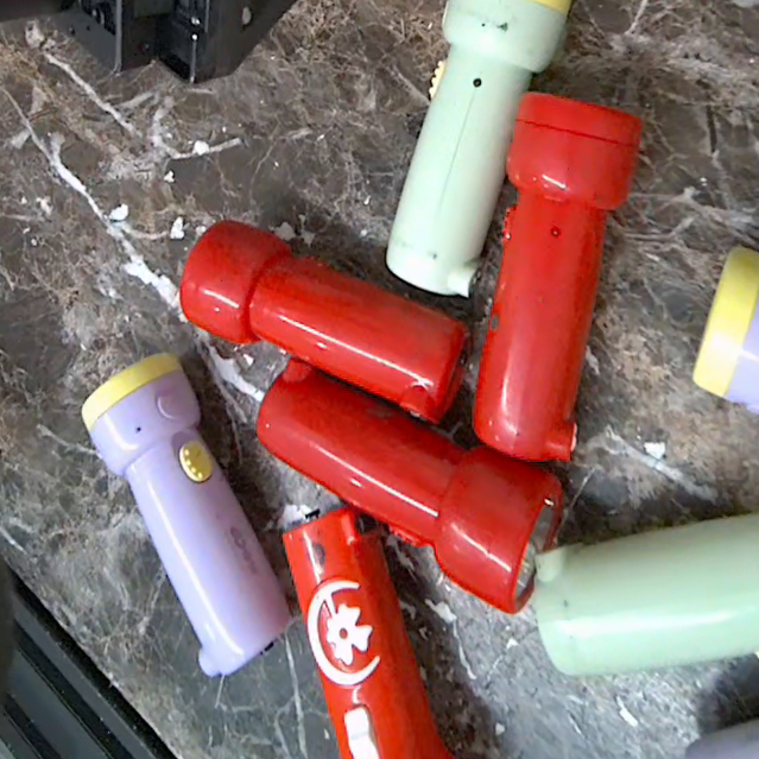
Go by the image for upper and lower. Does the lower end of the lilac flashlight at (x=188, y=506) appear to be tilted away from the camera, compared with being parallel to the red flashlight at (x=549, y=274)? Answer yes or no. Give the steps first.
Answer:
Ends: lower (x=258, y=654); upper (x=123, y=371)
Axis, upper to lower (right, down, forward): x=0.53, y=0.85, z=-0.02
Other ends: lower (x=515, y=457); upper (x=581, y=102)
Other axis, upper to lower: x=-0.19, y=0.93, z=0.30
Result: no
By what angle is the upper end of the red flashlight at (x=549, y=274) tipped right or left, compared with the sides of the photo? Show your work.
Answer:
Ends: upper (x=581, y=102); lower (x=515, y=457)
Result: 11 degrees right
